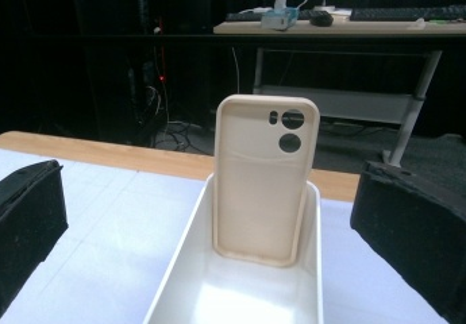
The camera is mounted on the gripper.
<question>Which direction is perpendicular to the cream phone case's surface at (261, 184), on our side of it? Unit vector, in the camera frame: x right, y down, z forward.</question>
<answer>(-0.16, 0.41, -0.90)</answer>
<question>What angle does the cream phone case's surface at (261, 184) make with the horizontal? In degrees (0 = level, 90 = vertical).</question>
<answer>84 deg</answer>
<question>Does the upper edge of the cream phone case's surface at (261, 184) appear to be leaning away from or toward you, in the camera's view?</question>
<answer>Toward</answer>
